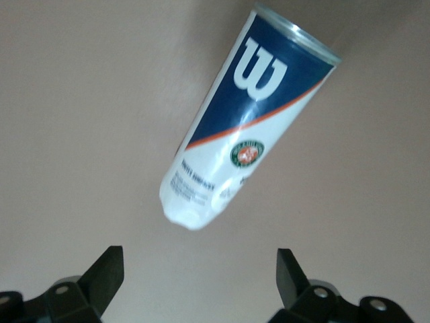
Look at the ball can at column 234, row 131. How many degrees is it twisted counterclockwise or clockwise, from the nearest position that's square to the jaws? Clockwise by 34 degrees
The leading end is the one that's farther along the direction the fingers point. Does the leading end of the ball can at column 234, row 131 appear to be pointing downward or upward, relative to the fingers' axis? Downward
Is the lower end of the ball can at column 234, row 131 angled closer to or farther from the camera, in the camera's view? Farther from the camera
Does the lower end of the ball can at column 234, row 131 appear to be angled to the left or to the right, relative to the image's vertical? To the left
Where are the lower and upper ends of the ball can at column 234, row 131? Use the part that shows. column 173, row 222 and column 302, row 29
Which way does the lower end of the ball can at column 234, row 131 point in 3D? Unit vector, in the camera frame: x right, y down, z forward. [-0.47, 0.70, 0.54]
